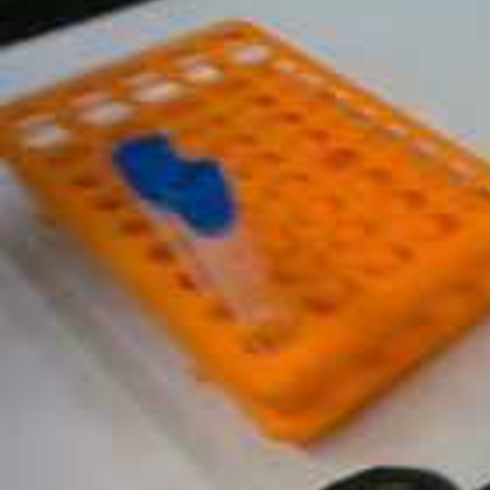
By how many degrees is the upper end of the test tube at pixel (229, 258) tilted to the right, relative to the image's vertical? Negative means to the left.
-28
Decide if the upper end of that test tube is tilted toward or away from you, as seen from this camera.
Toward.
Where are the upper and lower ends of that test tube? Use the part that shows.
(178, 163) and (278, 348)
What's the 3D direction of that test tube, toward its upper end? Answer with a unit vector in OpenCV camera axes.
x=-0.29, y=-0.66, z=-0.69
